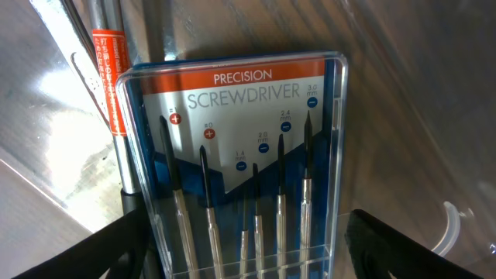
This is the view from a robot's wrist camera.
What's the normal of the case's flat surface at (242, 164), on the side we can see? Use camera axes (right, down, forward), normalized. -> (0.12, 0.30, -0.95)
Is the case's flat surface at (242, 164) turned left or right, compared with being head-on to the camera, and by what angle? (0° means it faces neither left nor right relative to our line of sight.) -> 6° right
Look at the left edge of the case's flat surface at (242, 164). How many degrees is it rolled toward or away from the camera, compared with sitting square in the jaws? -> 7° toward
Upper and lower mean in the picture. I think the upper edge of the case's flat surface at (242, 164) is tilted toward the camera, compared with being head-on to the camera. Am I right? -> yes
